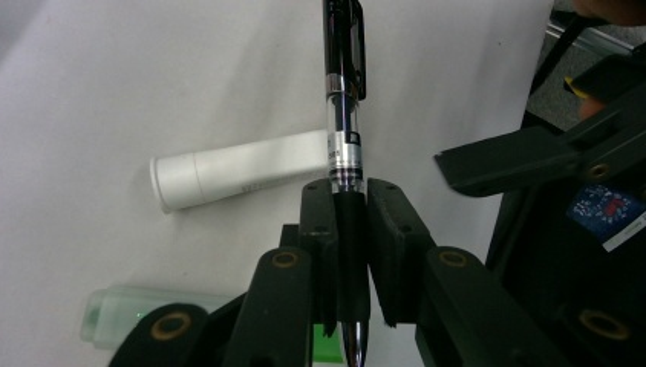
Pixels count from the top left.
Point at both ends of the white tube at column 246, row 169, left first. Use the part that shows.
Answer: column 154, row 188 and column 330, row 151
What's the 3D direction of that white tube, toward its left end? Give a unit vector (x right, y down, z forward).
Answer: x=-0.95, y=0.22, z=-0.24
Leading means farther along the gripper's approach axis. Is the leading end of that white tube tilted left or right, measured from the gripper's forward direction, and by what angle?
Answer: right by 73°
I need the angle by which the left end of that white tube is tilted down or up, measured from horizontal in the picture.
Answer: down by 12°
